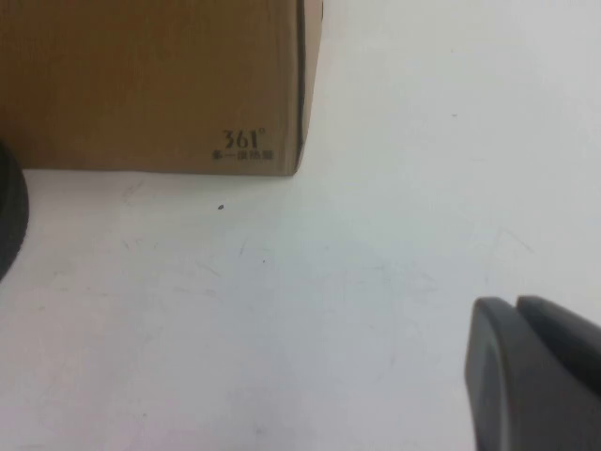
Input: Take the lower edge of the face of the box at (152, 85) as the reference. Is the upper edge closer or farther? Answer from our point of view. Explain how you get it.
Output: Normal (right, down, forward): x=-0.05, y=0.70, z=-0.71
Result: Closer.
